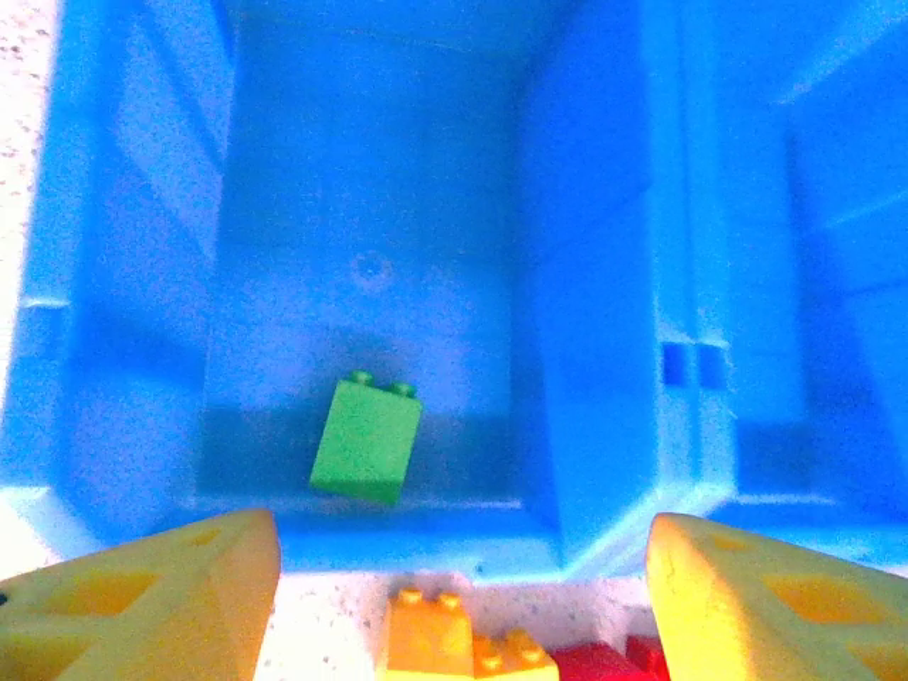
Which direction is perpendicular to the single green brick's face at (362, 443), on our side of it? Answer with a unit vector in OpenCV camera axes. x=0.18, y=-0.14, z=-0.97
